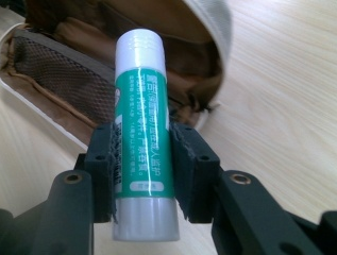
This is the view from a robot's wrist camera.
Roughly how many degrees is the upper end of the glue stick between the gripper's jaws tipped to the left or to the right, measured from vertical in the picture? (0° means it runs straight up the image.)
2° left
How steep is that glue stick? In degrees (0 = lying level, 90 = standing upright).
8°
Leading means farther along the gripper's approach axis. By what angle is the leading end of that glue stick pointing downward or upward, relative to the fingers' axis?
46° up
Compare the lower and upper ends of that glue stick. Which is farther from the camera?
upper
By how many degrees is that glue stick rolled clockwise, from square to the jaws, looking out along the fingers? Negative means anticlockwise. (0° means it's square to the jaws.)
0
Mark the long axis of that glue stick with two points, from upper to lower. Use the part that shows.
(138,29) and (146,240)
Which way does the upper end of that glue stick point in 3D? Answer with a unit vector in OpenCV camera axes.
[-0.08, -0.90, 0.44]
